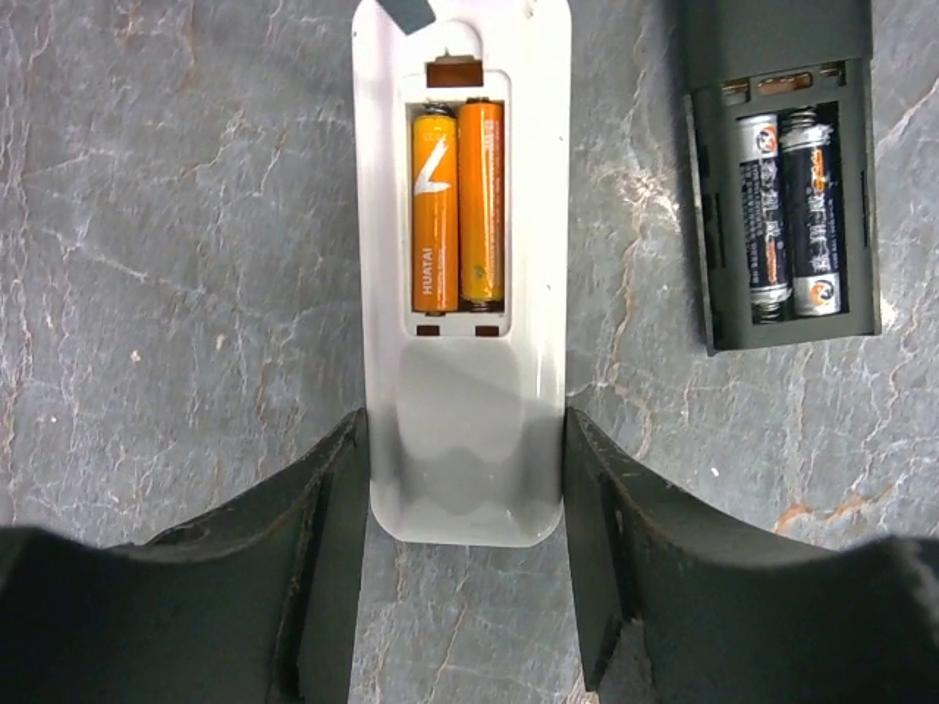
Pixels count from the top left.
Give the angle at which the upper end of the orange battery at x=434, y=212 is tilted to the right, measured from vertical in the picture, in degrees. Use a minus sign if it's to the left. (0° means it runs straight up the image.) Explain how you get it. Ends: upper x=433, y=104; lower x=435, y=313
Result: 0
